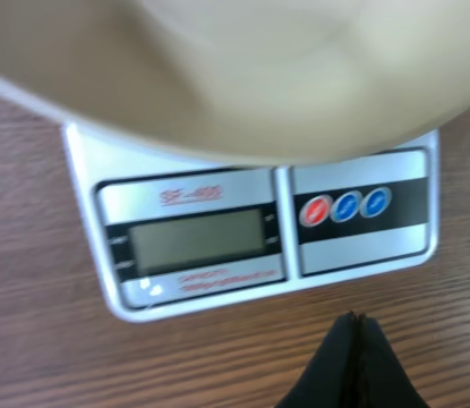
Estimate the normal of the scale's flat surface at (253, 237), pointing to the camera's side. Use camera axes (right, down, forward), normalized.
[0.00, 0.24, -0.97]

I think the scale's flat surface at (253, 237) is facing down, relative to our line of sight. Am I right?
Yes

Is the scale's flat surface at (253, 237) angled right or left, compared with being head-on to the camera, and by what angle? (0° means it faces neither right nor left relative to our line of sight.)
Right by 3°

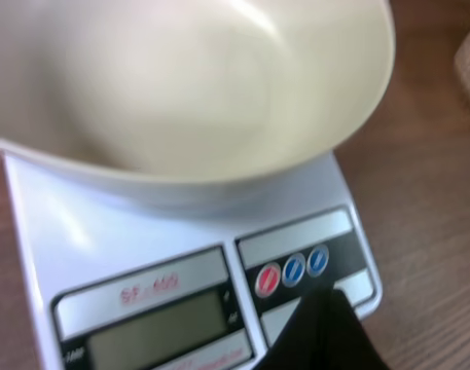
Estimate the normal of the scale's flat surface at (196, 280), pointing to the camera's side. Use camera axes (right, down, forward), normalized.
[0.17, -0.27, -0.95]

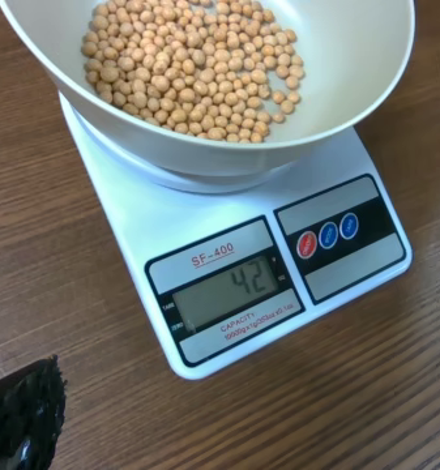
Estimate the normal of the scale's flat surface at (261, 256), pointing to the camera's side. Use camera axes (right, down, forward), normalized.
[0.18, -0.18, -0.97]

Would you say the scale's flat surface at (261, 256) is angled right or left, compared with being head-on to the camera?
Right

